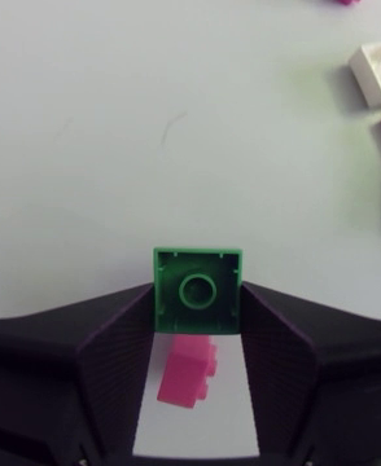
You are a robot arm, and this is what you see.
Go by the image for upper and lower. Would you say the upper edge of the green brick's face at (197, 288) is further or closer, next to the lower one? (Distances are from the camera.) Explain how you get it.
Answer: Normal (right, down, forward): (-0.14, 0.10, -0.99)
Result: closer
